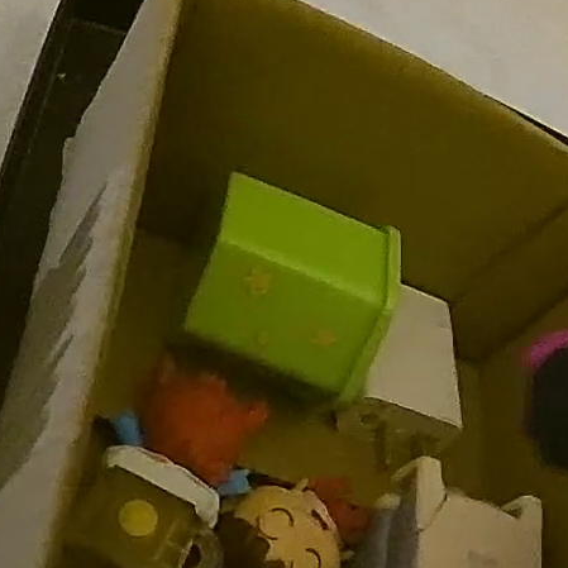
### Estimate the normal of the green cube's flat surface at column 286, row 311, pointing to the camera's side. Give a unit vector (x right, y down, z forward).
x=0.05, y=0.34, z=-0.94

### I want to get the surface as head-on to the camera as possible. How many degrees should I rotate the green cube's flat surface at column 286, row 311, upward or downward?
turn it 21 degrees upward

